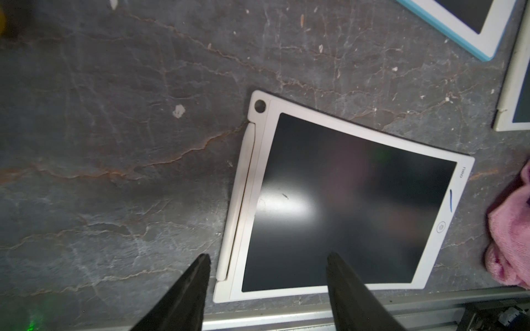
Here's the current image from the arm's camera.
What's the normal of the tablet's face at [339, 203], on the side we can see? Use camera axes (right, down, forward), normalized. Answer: x=0.25, y=0.24, z=-0.94
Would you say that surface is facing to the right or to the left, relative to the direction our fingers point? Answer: to the right
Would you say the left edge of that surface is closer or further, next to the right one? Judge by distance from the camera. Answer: closer
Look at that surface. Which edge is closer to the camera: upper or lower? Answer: the upper edge
